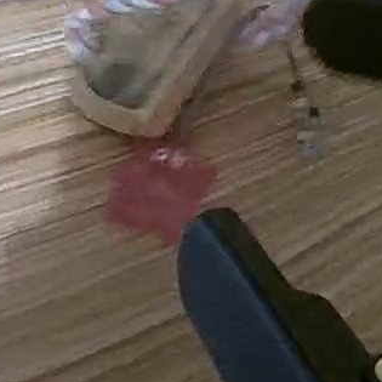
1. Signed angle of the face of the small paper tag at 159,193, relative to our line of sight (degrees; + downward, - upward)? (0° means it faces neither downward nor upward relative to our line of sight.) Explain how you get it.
Normal (right, down, forward): x=0.34, y=-0.46, z=-0.82
Result: -29
